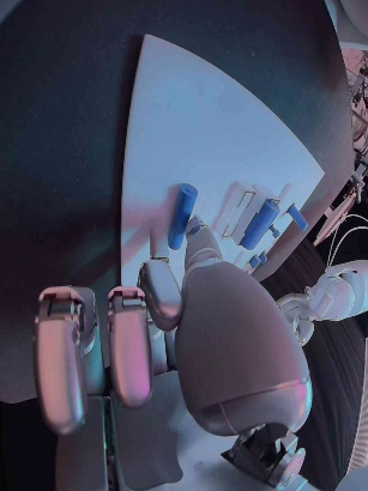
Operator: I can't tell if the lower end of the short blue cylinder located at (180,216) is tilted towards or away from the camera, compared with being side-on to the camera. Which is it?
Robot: away from the camera
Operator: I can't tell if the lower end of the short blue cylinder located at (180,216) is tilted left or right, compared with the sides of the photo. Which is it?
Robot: left
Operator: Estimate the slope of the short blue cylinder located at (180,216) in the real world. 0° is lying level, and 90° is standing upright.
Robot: 2°
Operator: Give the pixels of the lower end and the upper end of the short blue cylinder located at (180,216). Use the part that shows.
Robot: (171,248) and (189,184)
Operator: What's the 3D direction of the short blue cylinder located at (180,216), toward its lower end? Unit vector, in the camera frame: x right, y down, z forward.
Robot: [-0.27, 0.68, 0.68]
